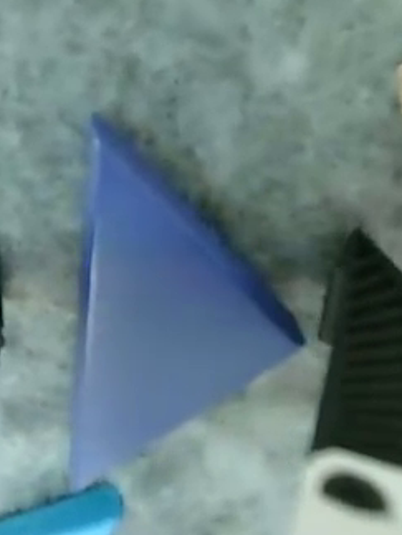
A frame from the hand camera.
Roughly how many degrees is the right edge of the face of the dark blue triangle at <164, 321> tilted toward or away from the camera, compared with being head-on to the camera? 8° away from the camera
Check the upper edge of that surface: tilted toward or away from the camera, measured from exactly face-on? toward the camera
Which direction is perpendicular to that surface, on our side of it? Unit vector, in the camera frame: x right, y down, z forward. (0.15, 0.56, -0.81)
